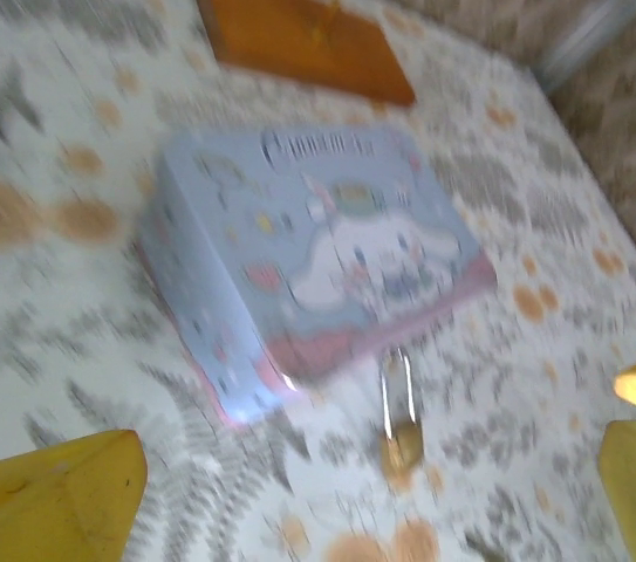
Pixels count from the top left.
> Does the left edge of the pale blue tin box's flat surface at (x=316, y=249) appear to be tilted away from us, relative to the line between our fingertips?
no
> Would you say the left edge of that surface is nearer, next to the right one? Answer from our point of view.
yes
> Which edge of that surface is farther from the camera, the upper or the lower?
the upper edge
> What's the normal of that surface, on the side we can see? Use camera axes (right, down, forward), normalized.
(0.48, -0.46, -0.75)
